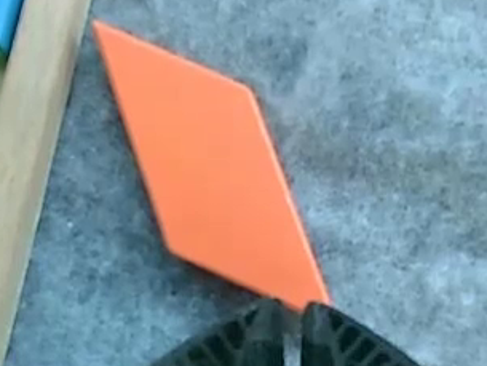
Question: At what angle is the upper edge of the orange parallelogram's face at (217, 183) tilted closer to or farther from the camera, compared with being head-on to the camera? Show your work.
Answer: Normal (right, down, forward): [-0.03, -0.12, -0.99]
Result: 7° farther.

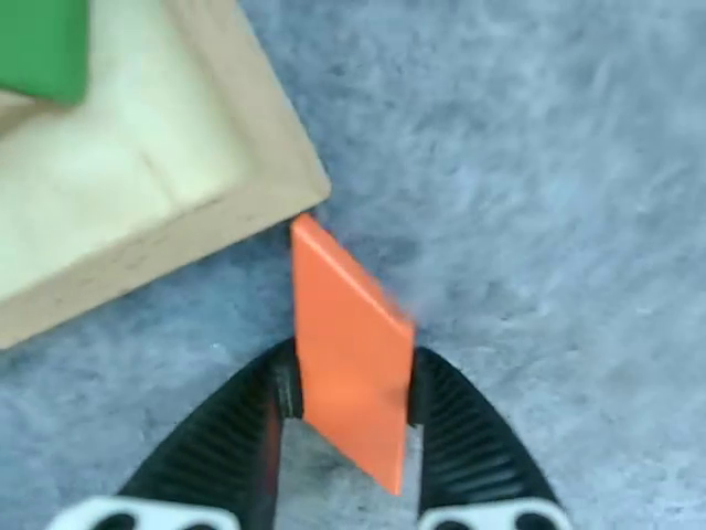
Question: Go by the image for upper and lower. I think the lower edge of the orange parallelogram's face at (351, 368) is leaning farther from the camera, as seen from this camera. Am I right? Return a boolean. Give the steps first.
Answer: Normal (right, down, forward): [-0.19, 0.41, -0.89]
Result: True

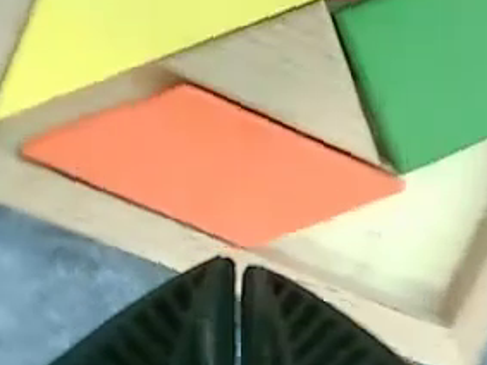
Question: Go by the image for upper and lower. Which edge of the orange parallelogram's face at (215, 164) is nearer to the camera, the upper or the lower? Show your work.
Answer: Normal (right, down, forward): [0.05, 0.26, -0.97]
Result: Upper.

